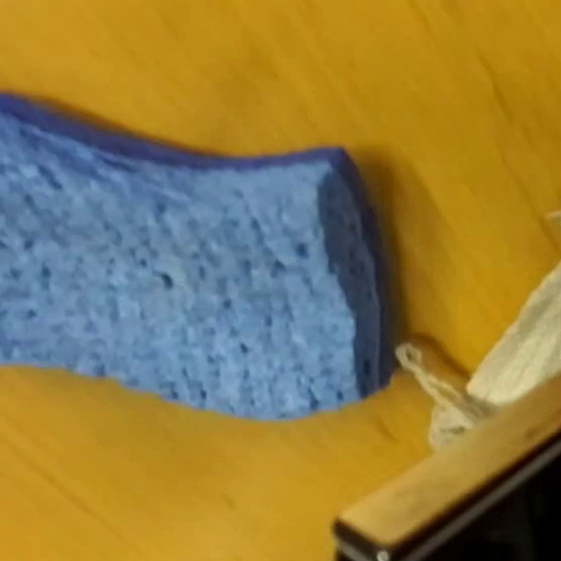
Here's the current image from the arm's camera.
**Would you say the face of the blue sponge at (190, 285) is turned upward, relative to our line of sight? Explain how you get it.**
Normal (right, down, forward): [-0.42, 0.48, -0.77]
Result: no

